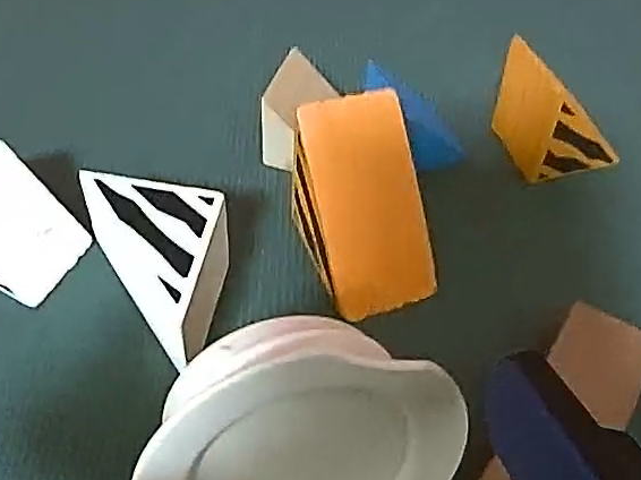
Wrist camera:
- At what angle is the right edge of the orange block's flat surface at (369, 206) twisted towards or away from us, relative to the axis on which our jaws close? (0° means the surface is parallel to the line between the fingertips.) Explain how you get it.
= Normal (right, down, forward): (0.27, 0.09, -0.96)
Line between the fingertips: (0.98, -0.01, 0.18)
Result: Away by 5°.
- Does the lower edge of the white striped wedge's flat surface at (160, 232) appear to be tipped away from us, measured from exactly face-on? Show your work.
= Normal (right, down, forward): (0.06, -0.61, -0.79)
Result: No.
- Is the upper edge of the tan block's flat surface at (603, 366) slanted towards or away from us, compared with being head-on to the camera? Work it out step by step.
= Normal (right, down, forward): (0.04, -0.63, -0.77)
Result: Away.
